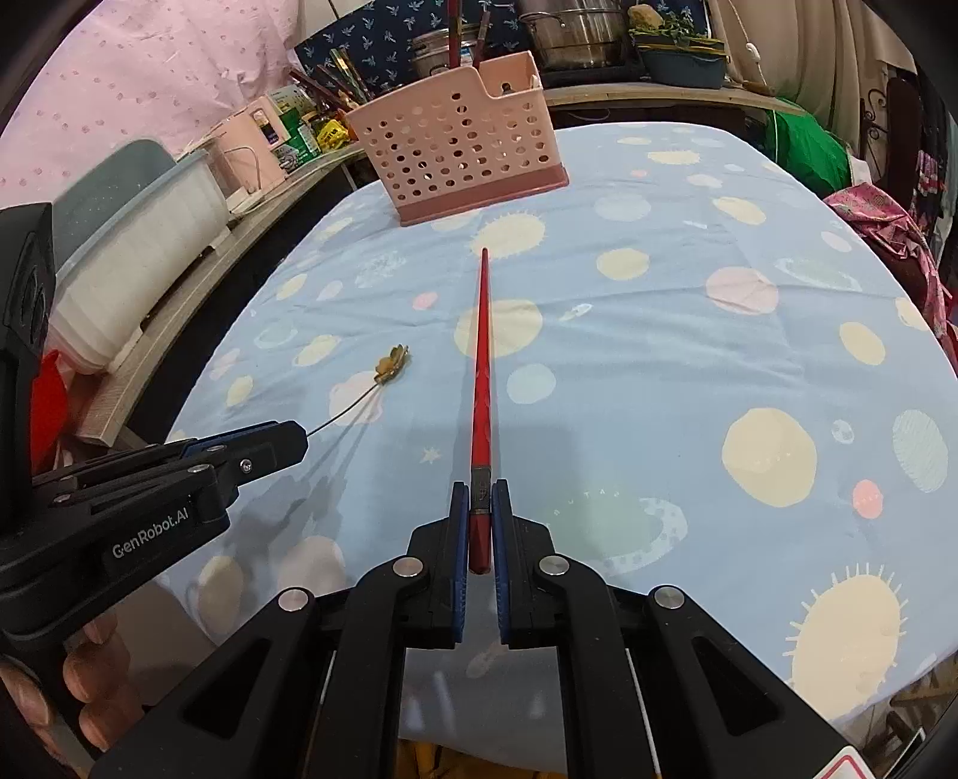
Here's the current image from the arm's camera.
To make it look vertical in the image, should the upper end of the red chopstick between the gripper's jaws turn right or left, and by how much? turn it 1° left
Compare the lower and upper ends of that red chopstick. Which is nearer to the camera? lower
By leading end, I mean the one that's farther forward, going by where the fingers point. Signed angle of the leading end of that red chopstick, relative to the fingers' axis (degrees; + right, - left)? 1
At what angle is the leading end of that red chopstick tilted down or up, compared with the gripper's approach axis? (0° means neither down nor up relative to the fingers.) 29° up
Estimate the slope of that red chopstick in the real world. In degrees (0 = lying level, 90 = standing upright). 8°
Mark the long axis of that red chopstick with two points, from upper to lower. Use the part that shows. column 484, row 248 and column 480, row 573
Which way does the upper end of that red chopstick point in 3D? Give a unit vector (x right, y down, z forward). (0.02, -0.67, 0.74)
